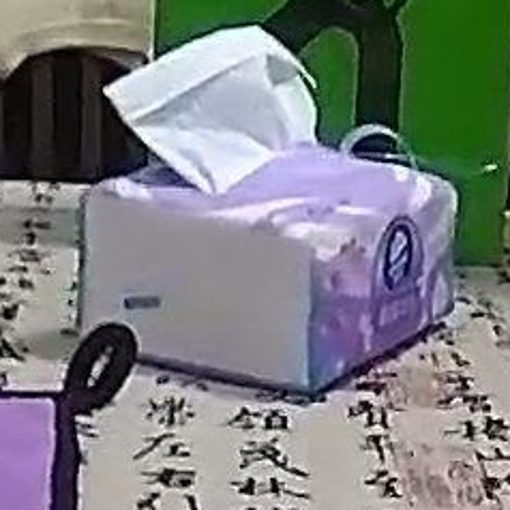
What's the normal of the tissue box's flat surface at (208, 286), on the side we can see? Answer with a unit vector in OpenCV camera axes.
x=-0.46, y=0.16, z=-0.87
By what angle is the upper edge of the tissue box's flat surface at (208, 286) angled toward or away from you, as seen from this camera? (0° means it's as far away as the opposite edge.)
Toward by 11 deg
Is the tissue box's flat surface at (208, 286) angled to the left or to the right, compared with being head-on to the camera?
Left
